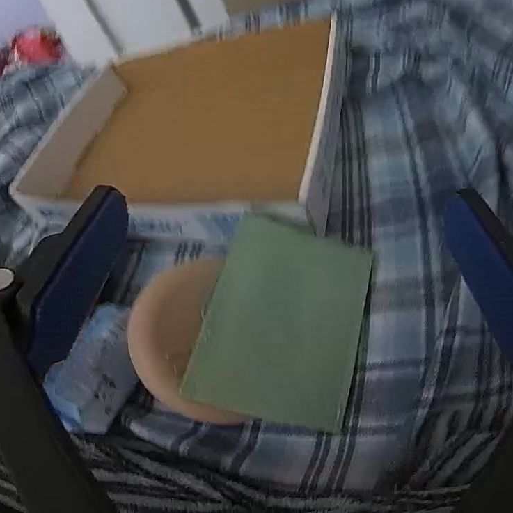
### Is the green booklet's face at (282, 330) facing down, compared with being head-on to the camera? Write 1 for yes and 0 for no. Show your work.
Normal (right, down, forward): [0.29, -0.32, -0.91]
Result: 0

